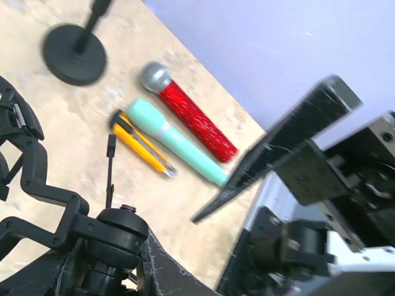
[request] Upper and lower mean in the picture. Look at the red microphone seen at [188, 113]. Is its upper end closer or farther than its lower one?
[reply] closer
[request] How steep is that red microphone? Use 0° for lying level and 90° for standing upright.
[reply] 4 deg
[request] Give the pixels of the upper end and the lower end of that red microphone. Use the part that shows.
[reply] [145, 66] and [230, 159]
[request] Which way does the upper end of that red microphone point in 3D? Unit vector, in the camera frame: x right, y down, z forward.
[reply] [-0.64, -0.69, -0.33]
